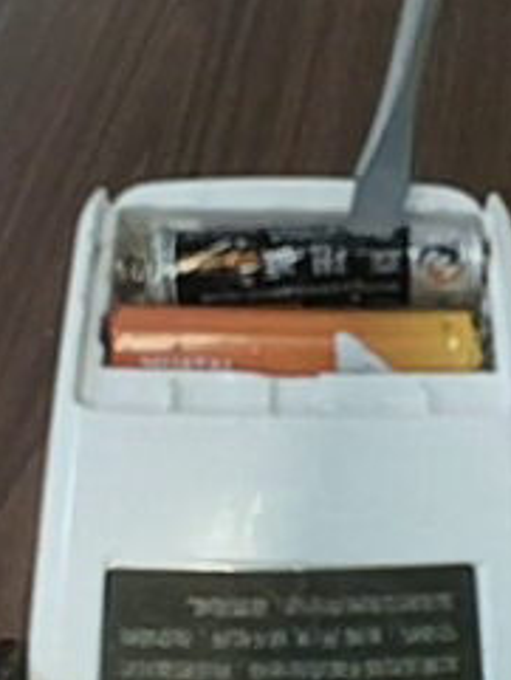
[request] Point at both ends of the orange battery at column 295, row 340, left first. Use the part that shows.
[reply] column 108, row 332 and column 481, row 345
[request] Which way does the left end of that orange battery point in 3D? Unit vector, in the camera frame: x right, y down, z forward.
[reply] x=-1.00, y=-0.04, z=0.06
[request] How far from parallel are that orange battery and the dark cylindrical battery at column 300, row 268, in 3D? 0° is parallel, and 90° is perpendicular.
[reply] 2 degrees.
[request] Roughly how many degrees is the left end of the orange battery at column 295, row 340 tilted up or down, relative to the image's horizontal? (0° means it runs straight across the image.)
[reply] Up by 2 degrees.
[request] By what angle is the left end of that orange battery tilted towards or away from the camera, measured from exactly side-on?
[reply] Away by 1 degree.
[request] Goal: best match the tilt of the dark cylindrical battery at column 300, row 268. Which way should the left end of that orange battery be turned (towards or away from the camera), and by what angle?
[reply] Turn it towards the camera by 1 degree.
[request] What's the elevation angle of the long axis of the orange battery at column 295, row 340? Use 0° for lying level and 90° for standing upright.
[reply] 33 degrees.
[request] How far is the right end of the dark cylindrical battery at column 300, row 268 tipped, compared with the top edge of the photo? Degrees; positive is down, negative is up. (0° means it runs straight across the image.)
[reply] 0
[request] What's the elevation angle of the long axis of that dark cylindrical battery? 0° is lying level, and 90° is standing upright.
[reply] 32 degrees.
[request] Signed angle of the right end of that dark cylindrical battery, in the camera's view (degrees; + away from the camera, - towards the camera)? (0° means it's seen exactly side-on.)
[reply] 0
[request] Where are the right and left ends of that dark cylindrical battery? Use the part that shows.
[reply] column 484, row 268 and column 117, row 266
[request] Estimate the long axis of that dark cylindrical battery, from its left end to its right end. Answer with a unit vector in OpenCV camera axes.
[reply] x=1.00, y=0.01, z=-0.05
